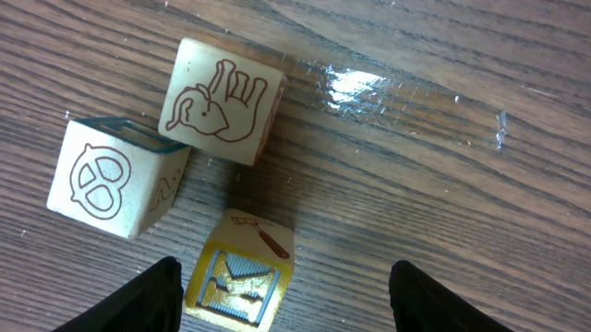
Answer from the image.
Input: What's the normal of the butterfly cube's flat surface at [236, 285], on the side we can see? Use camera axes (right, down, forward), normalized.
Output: (0.01, 0.13, -0.99)
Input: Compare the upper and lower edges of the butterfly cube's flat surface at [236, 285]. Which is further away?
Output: Lower
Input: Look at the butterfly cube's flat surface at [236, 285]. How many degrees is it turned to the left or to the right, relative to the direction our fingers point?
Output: 0°
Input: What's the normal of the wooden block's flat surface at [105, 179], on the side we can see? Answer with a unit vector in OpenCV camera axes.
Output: (0.04, 0.19, -0.98)
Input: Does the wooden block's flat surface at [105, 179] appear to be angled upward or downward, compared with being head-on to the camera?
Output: Down
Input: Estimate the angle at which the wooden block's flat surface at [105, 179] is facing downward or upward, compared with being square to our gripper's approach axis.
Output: Up by 14°
